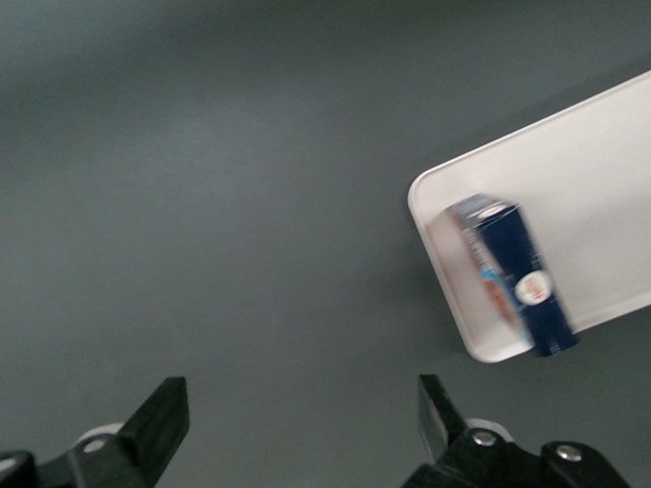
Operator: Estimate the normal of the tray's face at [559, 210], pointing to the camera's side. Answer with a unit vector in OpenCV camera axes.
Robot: x=-0.07, y=0.18, z=-0.98
